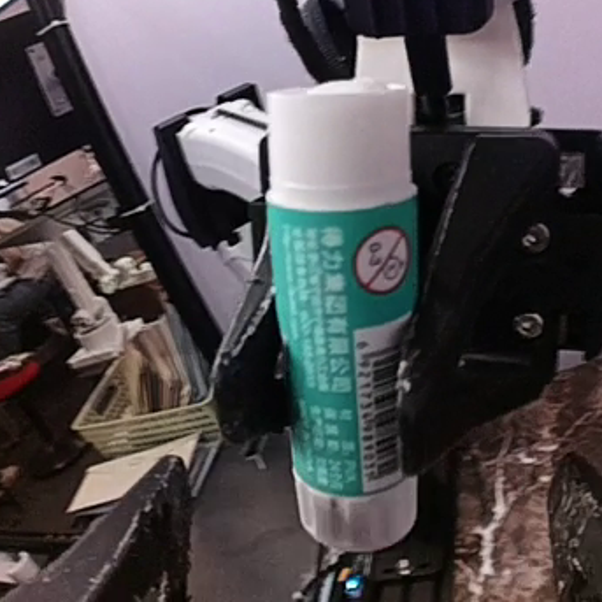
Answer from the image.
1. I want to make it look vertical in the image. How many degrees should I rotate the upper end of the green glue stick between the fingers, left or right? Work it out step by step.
Ends: upper (x=337, y=80); lower (x=354, y=551)
Result: Turn it right by 2 degrees.
